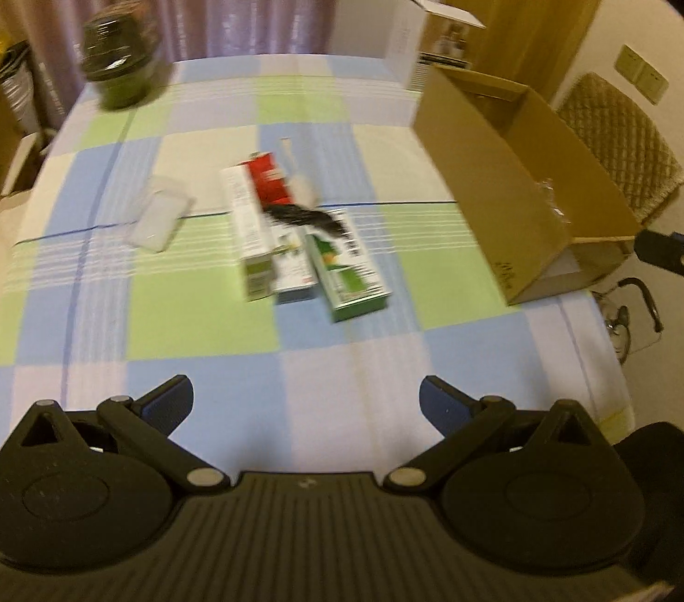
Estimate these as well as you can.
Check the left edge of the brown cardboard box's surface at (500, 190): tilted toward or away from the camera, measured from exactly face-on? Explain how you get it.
Normal (right, down, forward): x=-0.96, y=0.15, z=-0.23
Result: away from the camera
